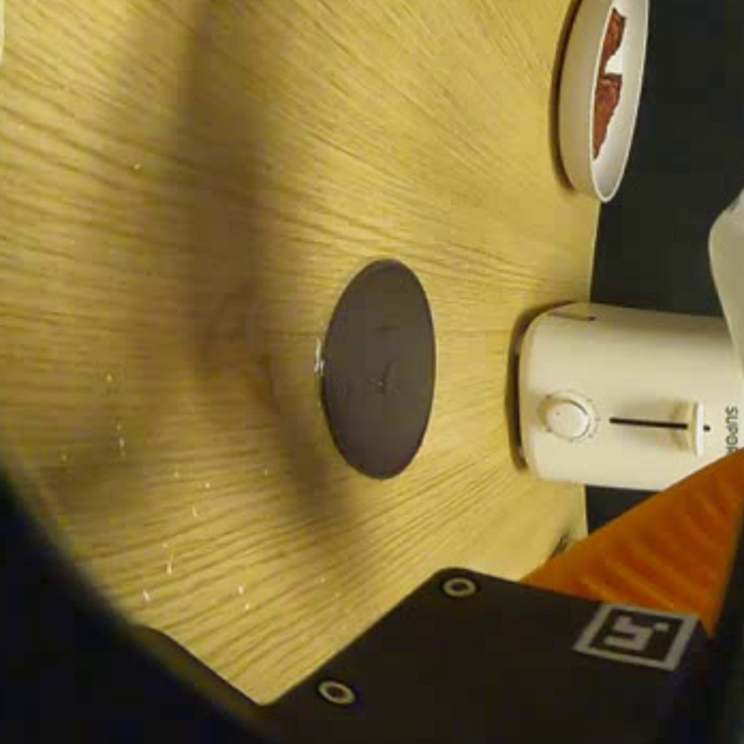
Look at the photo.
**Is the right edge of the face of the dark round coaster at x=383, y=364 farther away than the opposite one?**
yes

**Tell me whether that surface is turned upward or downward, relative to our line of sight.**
down

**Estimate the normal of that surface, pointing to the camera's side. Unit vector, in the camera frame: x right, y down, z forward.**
x=0.85, y=0.12, z=-0.51

